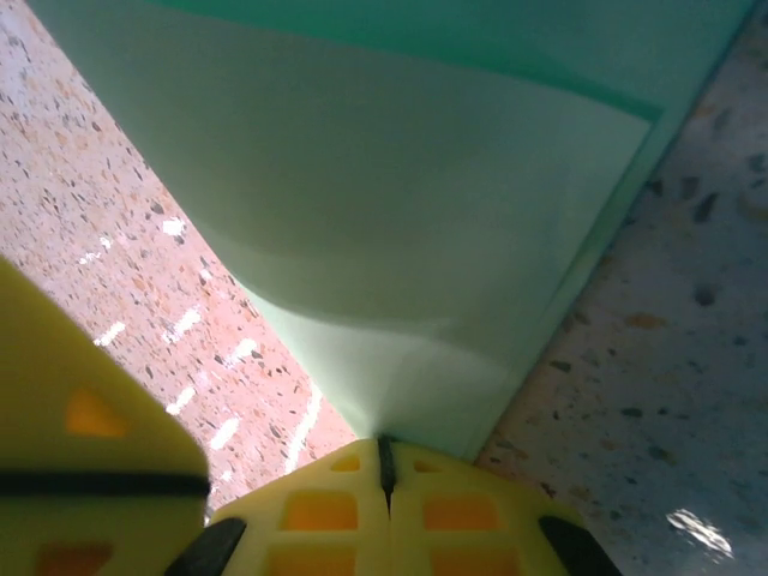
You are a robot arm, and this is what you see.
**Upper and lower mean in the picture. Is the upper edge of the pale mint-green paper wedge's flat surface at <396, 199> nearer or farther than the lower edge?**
nearer

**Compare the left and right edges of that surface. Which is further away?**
left

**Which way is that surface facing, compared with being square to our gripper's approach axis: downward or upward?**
down

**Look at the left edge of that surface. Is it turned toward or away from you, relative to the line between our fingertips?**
away

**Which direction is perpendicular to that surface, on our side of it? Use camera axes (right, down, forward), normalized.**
[-0.54, 0.48, -0.69]

